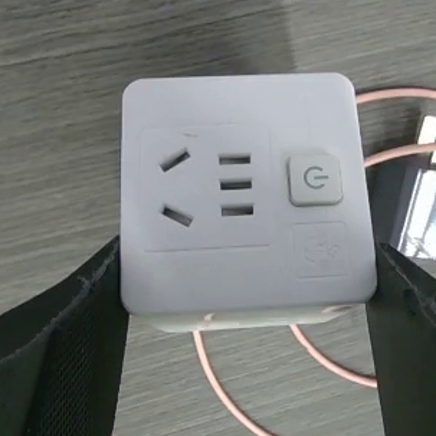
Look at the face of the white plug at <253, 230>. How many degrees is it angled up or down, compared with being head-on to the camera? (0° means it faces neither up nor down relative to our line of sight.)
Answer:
11 degrees up
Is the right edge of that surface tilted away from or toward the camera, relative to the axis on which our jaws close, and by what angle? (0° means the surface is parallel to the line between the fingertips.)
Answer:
2 degrees away from the camera
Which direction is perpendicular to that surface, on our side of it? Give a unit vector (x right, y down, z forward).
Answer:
(-0.04, -0.21, -0.98)
